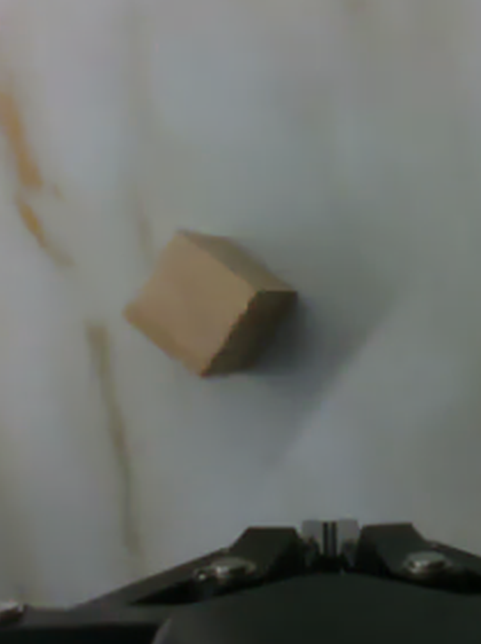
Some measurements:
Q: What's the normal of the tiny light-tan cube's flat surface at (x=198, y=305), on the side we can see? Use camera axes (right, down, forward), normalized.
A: [-0.43, -0.02, -0.90]
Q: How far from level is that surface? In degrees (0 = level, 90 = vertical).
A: 5 deg
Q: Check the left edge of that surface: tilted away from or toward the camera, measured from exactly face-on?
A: Away
